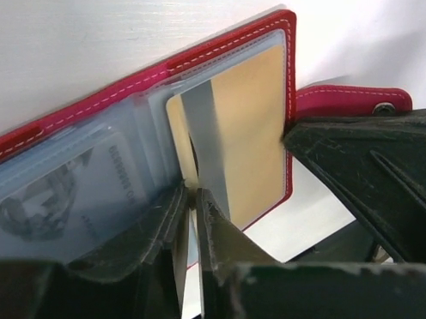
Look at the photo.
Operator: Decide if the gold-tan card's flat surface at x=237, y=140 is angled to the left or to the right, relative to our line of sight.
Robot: To the right.
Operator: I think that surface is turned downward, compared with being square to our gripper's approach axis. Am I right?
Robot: Nope.
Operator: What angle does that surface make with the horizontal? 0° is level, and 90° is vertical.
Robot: 1°.
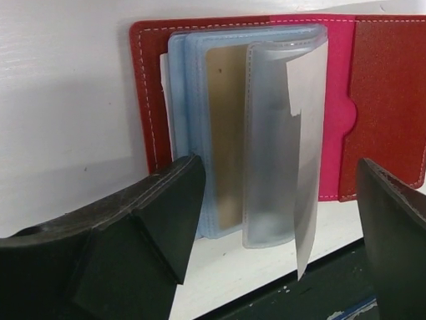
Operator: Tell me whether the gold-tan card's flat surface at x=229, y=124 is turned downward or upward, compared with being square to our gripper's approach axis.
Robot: Upward.
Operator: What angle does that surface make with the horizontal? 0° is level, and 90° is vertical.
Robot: 14°.
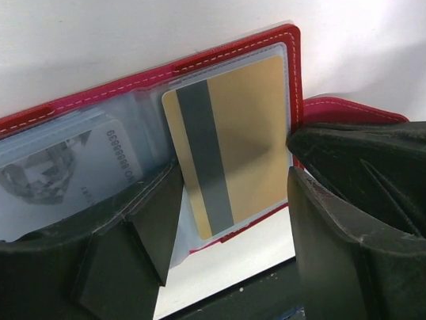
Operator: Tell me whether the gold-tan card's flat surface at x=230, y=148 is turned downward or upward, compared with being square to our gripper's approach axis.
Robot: Upward.
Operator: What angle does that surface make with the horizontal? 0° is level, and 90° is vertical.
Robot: 1°.
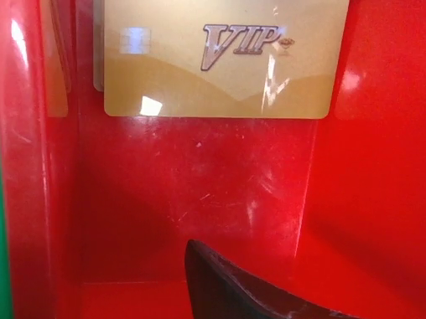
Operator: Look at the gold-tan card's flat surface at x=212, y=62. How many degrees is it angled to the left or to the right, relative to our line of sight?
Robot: To the right by 19°.
